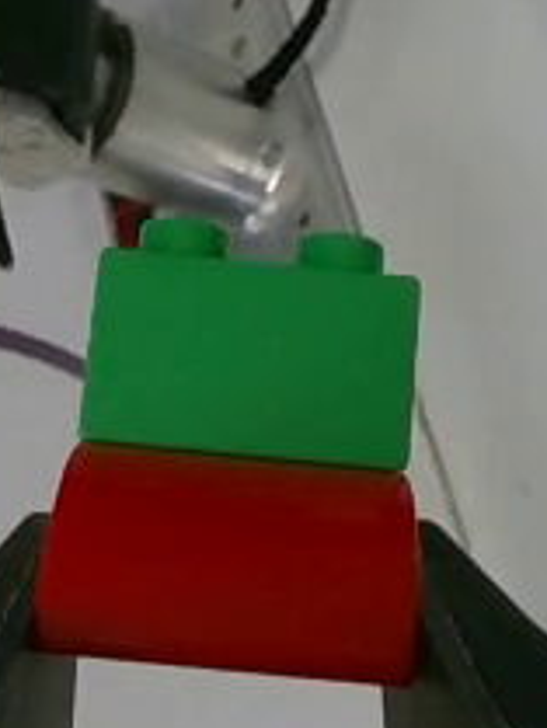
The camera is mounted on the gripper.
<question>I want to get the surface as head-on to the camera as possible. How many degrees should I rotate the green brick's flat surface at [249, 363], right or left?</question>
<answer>Turn it left by 1 deg.</answer>
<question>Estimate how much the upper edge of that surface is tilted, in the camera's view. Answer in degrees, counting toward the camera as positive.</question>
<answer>-8</answer>
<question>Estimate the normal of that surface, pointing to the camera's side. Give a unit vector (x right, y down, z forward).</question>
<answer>(0.03, -0.15, -0.99)</answer>
